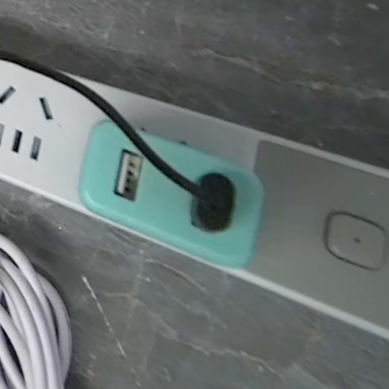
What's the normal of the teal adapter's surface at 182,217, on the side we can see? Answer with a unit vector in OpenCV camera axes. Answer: x=0.10, y=-0.22, z=-0.97
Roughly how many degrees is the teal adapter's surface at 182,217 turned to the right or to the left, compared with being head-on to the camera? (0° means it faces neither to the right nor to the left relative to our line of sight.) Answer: 5 deg right
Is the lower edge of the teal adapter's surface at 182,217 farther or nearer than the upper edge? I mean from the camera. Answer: Nearer
